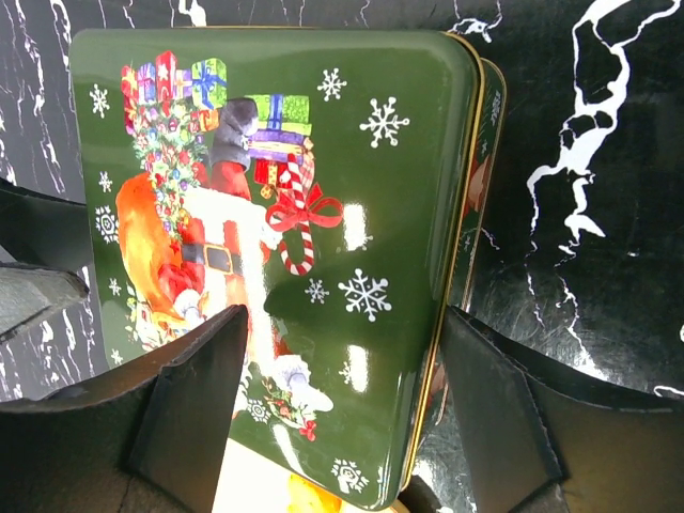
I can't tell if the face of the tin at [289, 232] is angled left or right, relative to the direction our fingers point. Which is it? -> left
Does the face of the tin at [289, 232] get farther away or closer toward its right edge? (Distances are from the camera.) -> closer
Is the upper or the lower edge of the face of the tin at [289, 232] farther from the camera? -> the lower edge
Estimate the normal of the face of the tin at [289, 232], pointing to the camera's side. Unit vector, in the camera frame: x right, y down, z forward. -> (-0.49, 0.23, -0.84)
